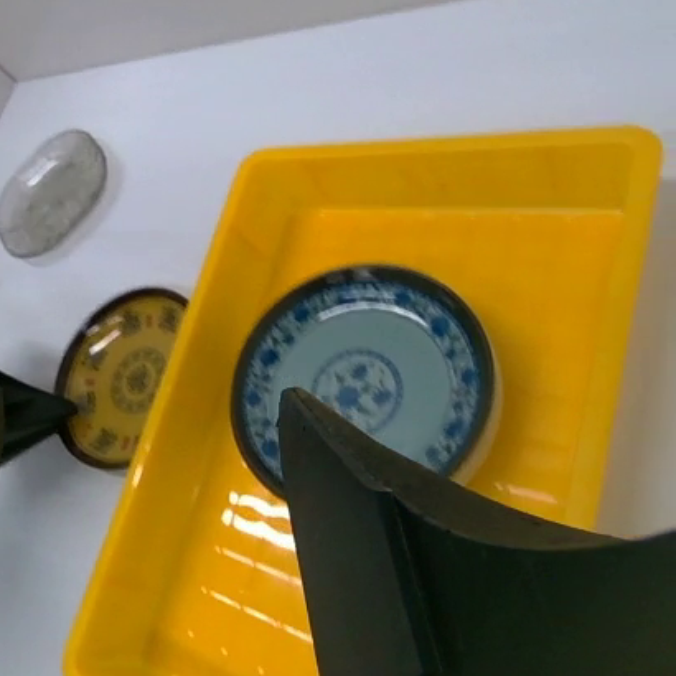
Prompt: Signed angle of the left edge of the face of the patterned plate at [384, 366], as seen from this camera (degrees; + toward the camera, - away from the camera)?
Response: -19

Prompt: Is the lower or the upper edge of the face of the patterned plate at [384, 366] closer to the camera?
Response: lower

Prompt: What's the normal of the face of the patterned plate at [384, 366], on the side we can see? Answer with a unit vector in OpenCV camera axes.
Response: [-0.37, -0.33, -0.87]

